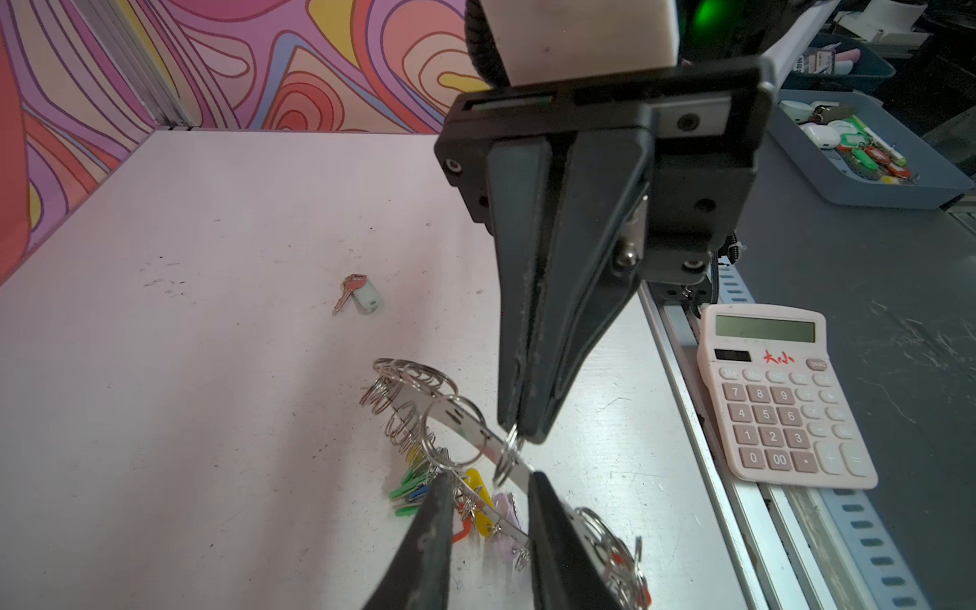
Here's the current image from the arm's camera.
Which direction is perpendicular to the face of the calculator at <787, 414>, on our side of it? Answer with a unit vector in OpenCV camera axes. (0.02, -0.48, -0.88)
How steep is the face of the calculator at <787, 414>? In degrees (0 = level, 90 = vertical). 8 degrees
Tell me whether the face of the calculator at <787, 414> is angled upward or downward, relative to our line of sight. up
